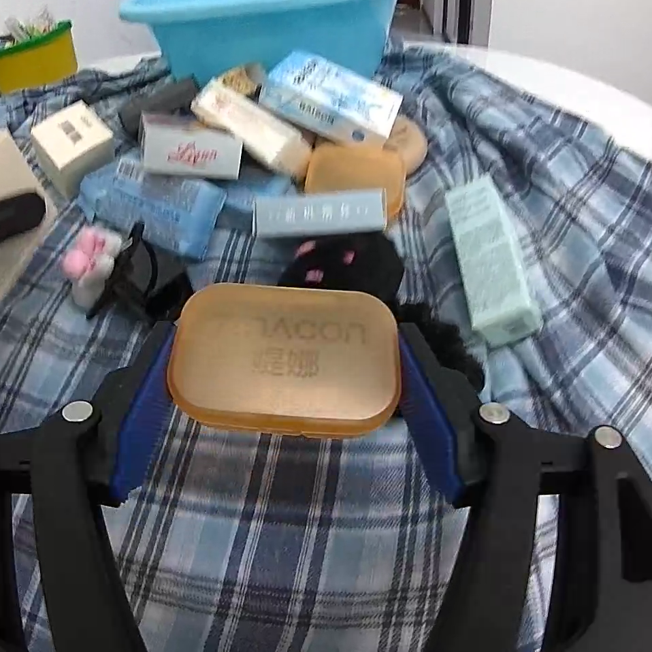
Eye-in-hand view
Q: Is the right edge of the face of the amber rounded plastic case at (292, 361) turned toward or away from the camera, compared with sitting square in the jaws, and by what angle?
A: 1° toward the camera.
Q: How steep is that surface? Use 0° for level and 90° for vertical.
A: 13°.
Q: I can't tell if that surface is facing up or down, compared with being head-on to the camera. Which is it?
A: Up.
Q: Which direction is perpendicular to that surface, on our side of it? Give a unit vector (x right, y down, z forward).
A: x=0.08, y=-0.39, z=-0.92
